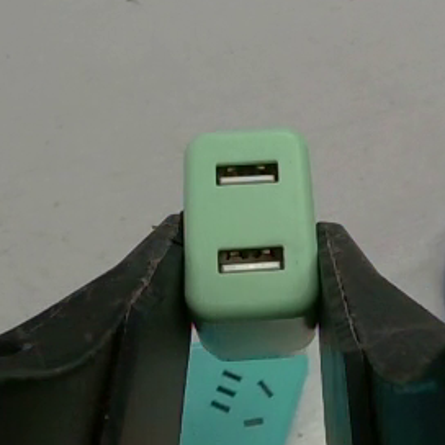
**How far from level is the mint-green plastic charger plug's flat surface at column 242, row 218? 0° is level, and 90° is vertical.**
10 degrees

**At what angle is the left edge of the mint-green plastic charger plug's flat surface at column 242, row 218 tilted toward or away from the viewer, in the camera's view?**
3 degrees away

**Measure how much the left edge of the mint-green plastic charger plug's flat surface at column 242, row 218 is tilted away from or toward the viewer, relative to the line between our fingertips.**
1 degree toward

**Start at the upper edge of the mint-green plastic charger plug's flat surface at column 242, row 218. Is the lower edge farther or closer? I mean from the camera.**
closer

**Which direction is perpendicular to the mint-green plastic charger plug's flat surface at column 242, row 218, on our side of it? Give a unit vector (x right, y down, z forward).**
[-0.08, -0.37, -0.92]

